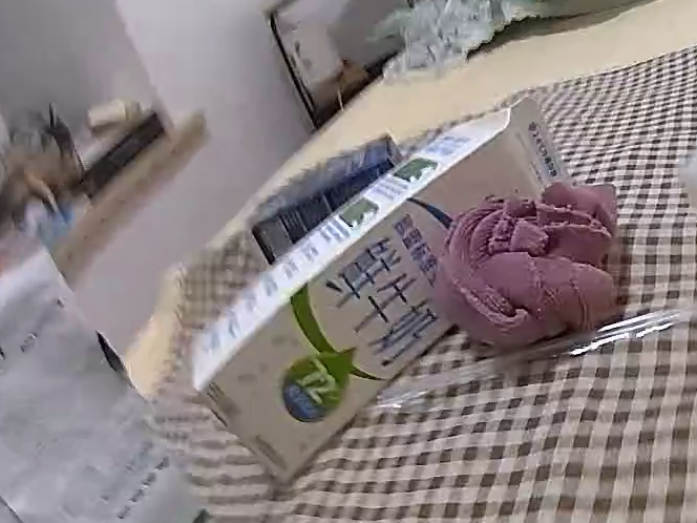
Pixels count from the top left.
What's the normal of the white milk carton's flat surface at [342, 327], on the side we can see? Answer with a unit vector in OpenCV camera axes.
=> [0.15, 0.20, -0.97]
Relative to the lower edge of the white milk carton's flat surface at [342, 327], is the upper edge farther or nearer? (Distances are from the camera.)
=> Nearer
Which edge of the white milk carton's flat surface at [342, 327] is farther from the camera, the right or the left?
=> The right edge
